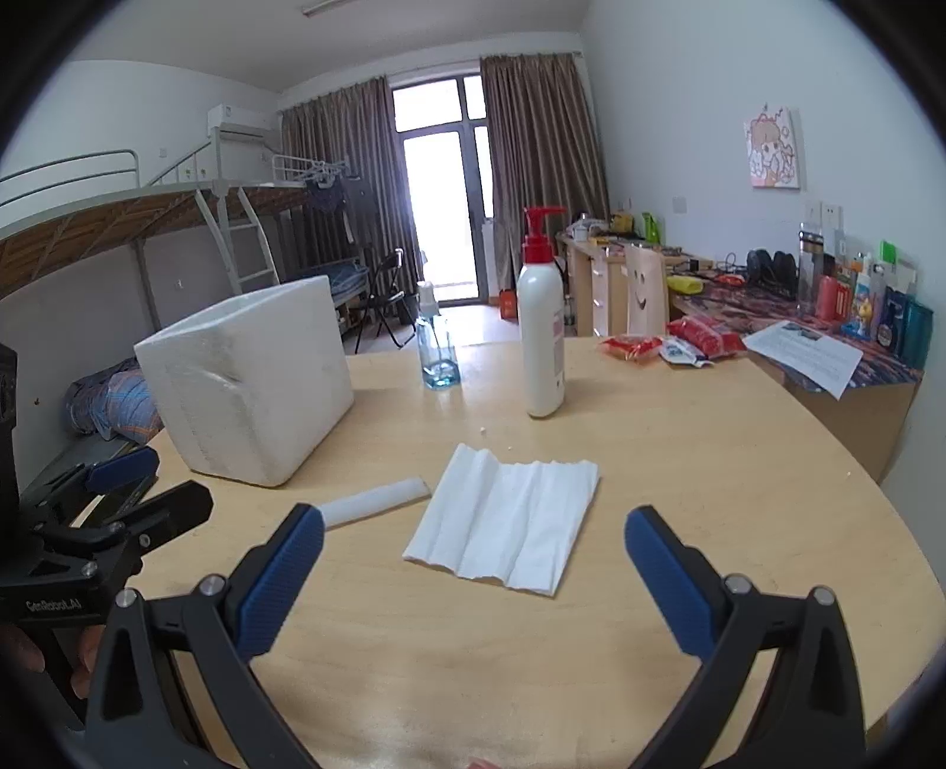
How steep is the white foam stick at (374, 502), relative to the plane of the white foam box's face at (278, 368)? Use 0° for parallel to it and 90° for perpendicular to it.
55 deg

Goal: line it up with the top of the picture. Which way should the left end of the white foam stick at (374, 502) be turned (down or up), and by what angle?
Turn it up by 18 deg

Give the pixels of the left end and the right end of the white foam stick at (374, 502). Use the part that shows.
(319, 519) and (429, 483)

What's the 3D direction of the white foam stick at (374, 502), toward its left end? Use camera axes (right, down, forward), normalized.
[-0.91, 0.27, -0.33]

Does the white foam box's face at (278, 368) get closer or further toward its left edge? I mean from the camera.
Closer

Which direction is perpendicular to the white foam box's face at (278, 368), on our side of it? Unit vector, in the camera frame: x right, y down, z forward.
[0.98, 0.00, -0.21]

